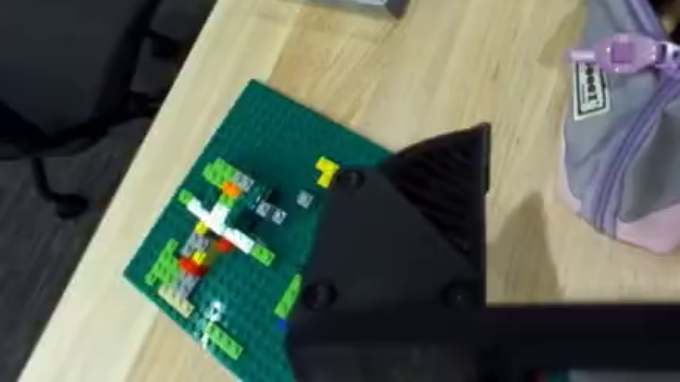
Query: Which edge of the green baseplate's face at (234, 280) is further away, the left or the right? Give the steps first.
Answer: Normal (right, down, forward): x=-0.52, y=-0.27, z=-0.81
Result: Left
